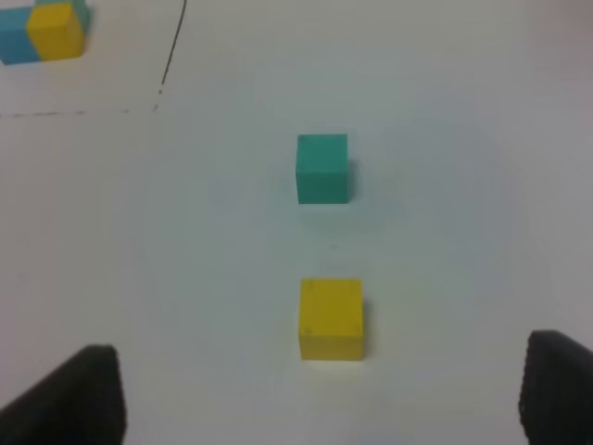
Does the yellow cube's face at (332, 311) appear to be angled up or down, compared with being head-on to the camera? Up
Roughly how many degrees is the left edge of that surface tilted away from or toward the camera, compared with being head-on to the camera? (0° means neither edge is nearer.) Away by 1°
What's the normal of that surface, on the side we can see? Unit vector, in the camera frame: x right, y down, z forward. x=-0.07, y=-0.58, z=-0.81
